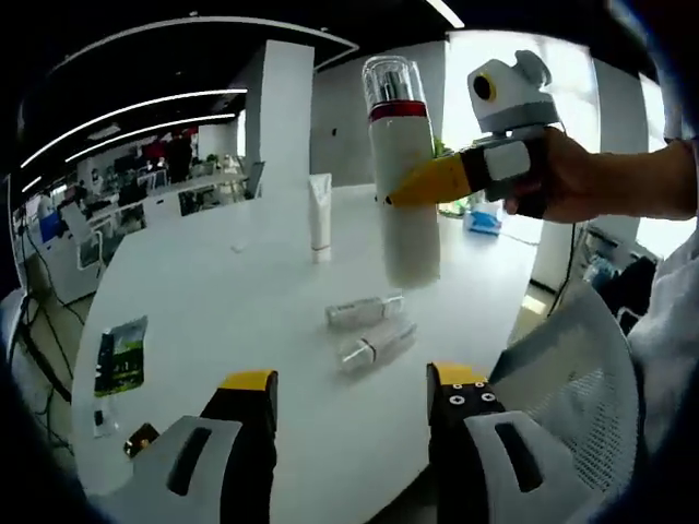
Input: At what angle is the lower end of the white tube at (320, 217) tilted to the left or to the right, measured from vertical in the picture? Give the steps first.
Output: Ends: lower (321, 261); upper (319, 174)
Result: 1° right
